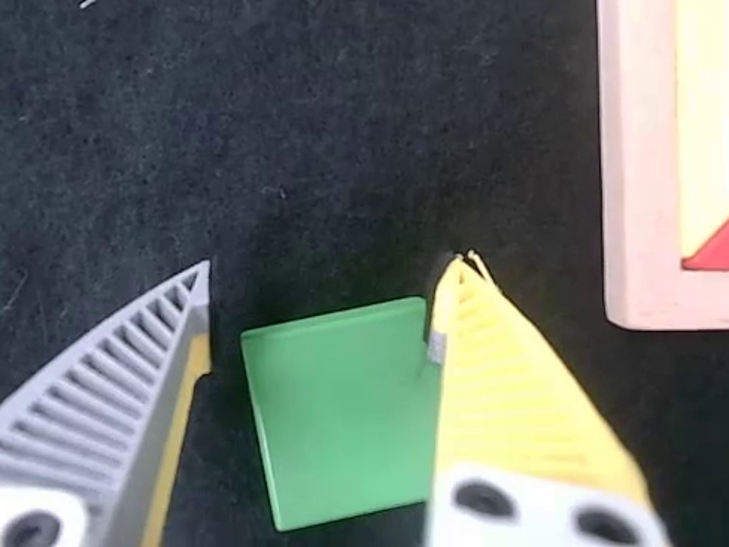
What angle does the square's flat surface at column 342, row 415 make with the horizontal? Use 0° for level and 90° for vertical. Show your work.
Normal (right, down, forward): (0.08, 0.11, -0.99)
Up: (0.12, 0.16, -0.98)
Result: 4°
